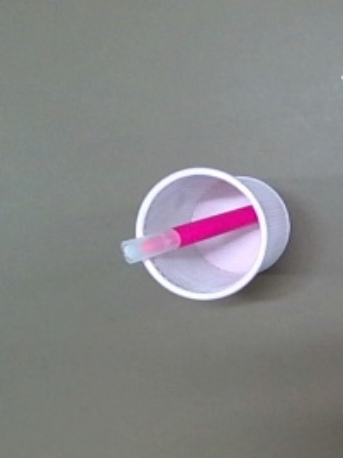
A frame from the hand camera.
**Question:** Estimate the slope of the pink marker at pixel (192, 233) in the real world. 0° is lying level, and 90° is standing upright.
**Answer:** 52°

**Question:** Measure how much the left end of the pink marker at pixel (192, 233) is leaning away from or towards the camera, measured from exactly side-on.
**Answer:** Towards by 33°

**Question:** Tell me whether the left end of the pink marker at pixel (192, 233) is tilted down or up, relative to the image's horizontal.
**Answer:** Down

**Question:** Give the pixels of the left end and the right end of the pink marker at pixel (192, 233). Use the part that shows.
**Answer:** (124, 255) and (256, 212)

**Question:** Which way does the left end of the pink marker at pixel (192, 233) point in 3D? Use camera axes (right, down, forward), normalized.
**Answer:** x=-0.81, y=0.27, z=-0.51

